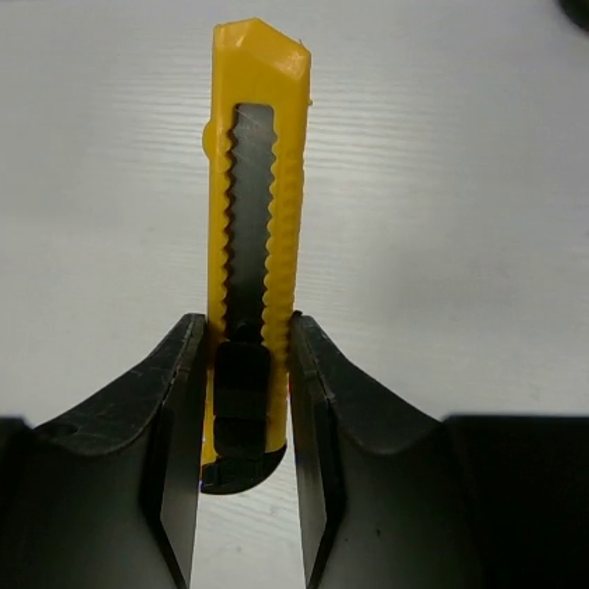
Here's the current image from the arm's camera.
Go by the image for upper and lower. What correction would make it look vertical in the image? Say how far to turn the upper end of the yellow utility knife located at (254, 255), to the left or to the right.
Turn it left by 2°
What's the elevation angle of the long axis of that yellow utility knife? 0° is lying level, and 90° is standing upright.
19°
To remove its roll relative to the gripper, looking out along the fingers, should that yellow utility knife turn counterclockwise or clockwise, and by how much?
Turn it CCW by 3°
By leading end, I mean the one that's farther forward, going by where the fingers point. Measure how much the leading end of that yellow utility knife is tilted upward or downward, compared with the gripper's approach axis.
Up by 58°
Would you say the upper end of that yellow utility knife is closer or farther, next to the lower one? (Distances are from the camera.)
Closer
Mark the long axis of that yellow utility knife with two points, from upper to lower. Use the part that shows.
(263, 19) and (245, 494)
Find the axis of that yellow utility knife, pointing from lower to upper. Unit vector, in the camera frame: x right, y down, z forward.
[0.06, -0.93, -0.36]
